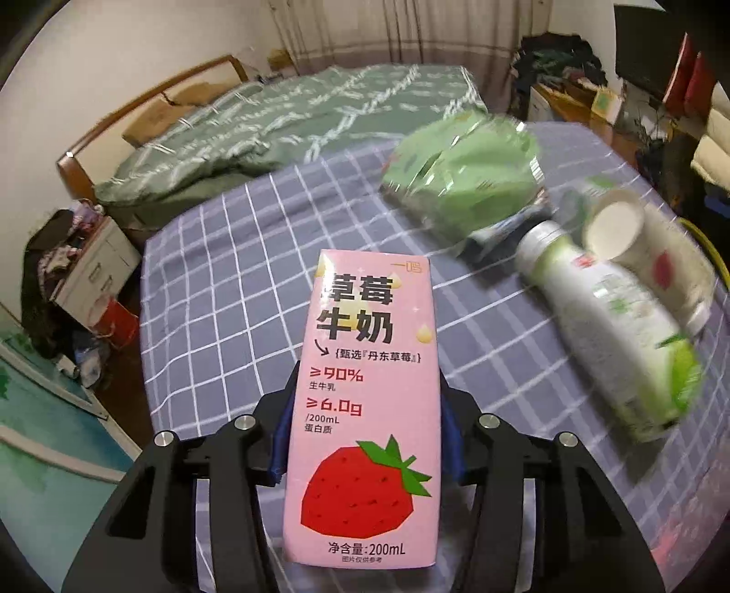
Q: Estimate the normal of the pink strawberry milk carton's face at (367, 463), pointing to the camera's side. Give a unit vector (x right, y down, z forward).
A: (0.02, -0.64, -0.77)
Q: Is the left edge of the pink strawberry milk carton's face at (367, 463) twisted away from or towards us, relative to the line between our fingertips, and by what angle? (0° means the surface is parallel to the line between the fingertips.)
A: 0°.
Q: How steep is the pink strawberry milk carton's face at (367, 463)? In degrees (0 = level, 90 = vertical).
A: 10°.
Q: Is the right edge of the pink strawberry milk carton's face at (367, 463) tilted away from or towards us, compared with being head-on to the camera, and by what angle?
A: Away from us by 2°.
